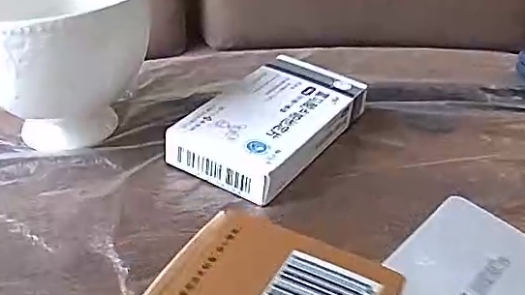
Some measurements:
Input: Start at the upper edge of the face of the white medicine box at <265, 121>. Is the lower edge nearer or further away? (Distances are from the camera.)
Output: nearer
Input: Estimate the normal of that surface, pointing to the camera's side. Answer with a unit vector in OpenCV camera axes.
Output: x=0.07, y=-0.82, z=-0.57
